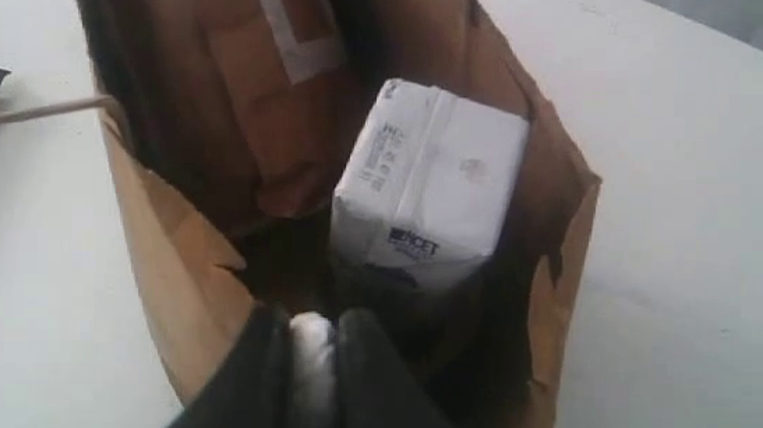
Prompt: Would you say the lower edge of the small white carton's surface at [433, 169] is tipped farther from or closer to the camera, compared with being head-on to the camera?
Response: Closer to the camera.

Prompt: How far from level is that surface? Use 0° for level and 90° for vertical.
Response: 1°.

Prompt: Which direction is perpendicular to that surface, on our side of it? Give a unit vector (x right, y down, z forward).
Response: [0.06, -0.46, -0.89]

